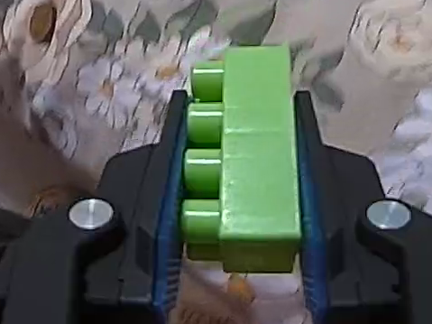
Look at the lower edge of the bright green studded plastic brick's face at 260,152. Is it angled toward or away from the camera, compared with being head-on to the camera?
toward
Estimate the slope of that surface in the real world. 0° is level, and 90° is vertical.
6 deg
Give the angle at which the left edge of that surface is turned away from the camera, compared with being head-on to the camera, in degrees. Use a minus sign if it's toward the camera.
3
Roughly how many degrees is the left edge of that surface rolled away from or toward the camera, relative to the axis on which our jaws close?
4 deg away
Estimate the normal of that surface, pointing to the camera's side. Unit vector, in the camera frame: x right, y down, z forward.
[-0.11, -0.50, -0.86]
